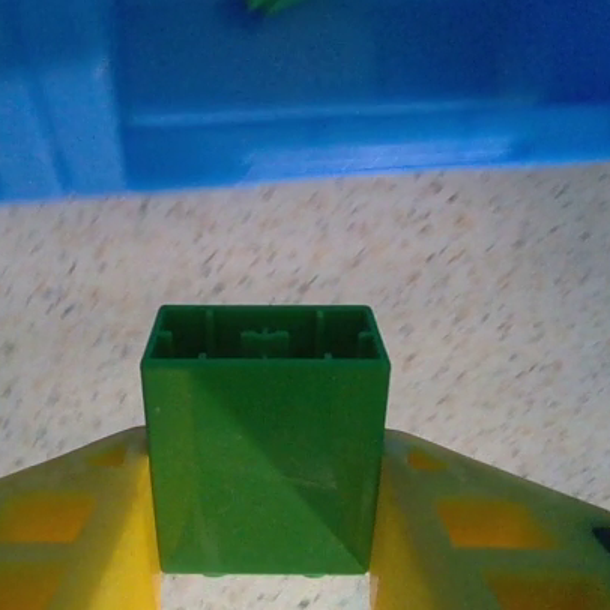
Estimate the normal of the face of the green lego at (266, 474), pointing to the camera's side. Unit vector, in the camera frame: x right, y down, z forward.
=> (0.07, 0.40, -0.92)
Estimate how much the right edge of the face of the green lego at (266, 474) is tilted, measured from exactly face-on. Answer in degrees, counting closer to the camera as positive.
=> -1
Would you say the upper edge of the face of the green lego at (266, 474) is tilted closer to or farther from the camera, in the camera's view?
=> Closer
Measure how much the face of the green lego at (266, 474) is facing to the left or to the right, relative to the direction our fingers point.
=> 1 degree right
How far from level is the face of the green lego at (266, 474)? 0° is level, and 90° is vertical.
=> 14 degrees
